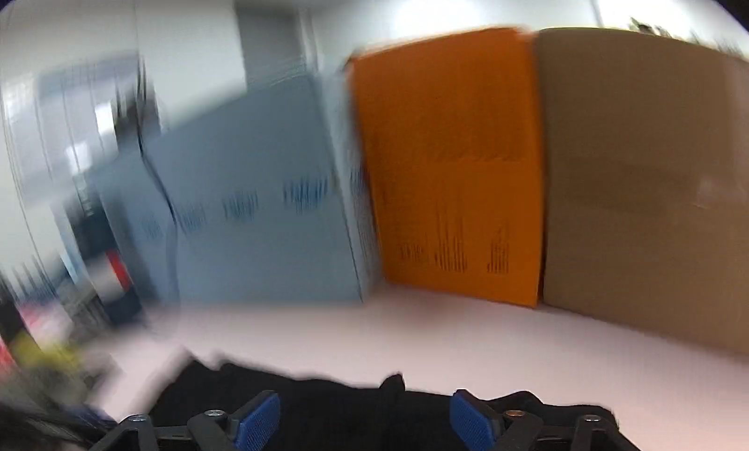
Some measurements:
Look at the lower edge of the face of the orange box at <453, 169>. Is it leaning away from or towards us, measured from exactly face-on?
away
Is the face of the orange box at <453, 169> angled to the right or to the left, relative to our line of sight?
left
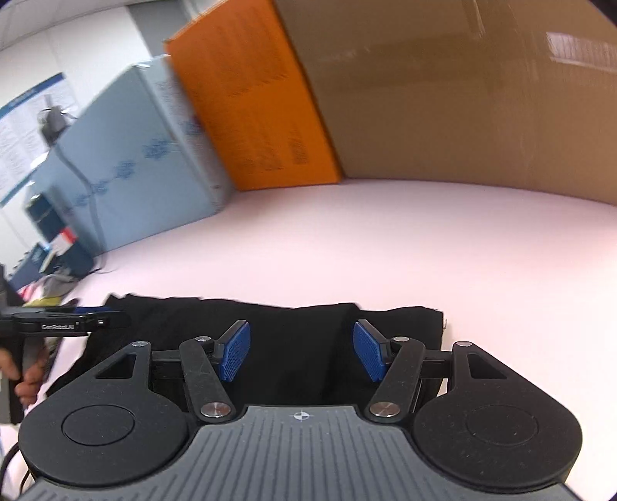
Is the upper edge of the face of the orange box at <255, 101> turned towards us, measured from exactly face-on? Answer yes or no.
yes
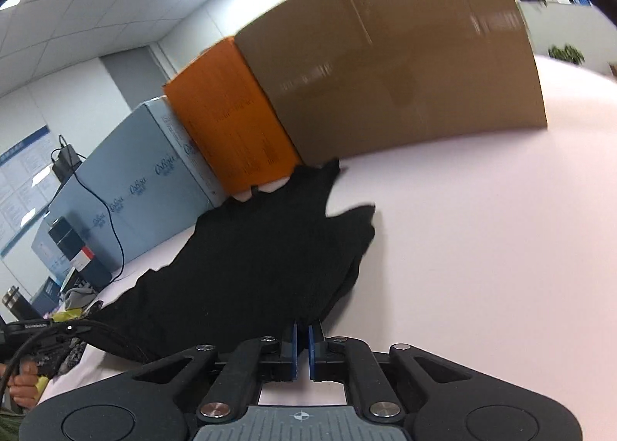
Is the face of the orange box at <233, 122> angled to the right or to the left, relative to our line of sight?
left
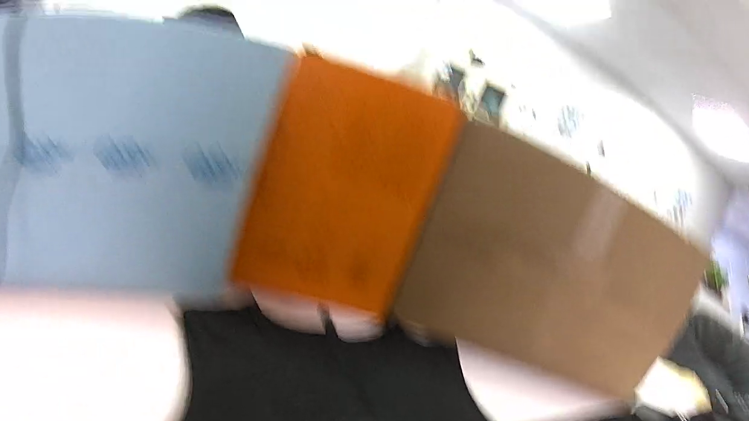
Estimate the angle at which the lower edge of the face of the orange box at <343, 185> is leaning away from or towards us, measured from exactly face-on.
7° away
